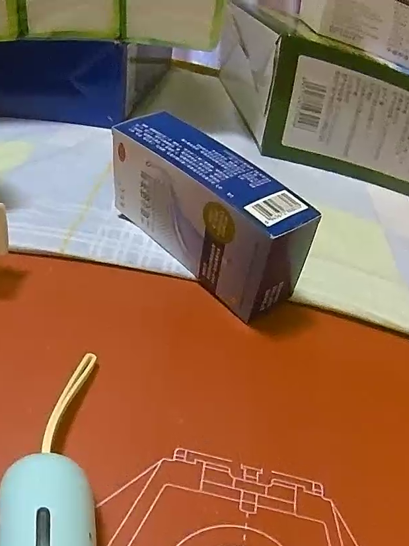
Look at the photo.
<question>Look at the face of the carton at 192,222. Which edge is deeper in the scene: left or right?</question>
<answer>The left edge</answer>
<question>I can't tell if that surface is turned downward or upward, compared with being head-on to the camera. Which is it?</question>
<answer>Downward</answer>
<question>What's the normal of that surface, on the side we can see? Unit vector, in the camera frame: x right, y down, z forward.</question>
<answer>x=-0.73, y=0.40, z=-0.55</answer>
